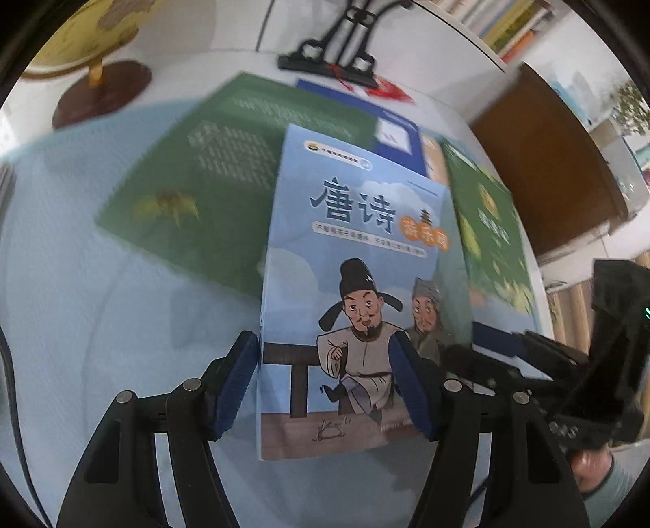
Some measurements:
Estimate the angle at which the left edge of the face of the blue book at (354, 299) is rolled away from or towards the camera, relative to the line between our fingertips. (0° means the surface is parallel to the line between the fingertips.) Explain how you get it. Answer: Normal (right, down, forward): (0.35, -0.31, -0.88)
Line between the fingertips: (1.00, 0.01, 0.02)
Result: 19° towards the camera
